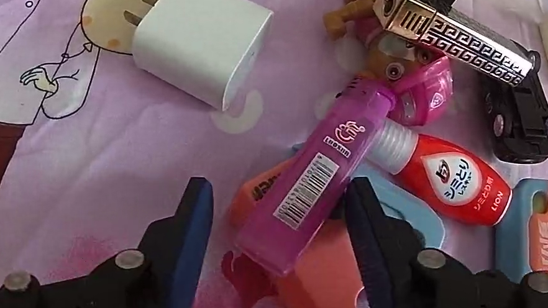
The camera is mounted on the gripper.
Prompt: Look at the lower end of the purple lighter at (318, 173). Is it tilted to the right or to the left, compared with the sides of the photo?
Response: To the left

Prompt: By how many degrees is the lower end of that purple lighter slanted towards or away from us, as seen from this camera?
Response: Towards us by 21°

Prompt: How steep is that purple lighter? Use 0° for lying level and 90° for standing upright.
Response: 1°

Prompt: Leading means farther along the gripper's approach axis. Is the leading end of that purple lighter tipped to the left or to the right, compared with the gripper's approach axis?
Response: To the right

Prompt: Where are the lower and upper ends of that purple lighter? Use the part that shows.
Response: (255, 261) and (379, 83)

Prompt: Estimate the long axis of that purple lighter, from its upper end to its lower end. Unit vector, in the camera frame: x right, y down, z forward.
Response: [-0.58, 0.76, -0.30]

